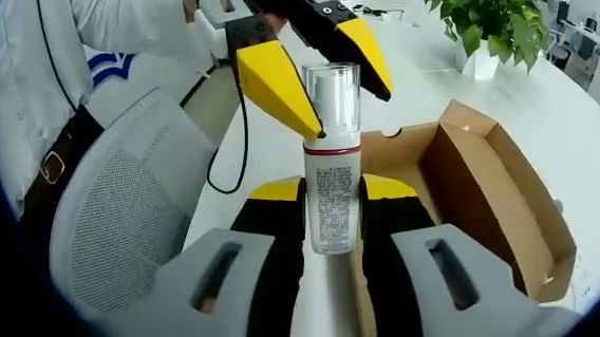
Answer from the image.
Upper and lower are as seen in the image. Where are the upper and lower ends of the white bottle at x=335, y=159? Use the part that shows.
x=340, y=63 and x=329, y=254
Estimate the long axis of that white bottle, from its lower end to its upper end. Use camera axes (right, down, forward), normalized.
x=0.05, y=-0.96, z=-0.26
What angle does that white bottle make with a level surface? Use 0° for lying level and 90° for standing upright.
51°
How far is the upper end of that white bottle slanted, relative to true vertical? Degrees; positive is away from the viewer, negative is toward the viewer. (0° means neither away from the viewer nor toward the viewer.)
39
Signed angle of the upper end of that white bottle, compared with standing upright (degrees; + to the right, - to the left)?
8
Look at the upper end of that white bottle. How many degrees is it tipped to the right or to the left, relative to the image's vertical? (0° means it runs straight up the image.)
3° to the right
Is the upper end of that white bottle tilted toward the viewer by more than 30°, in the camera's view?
no
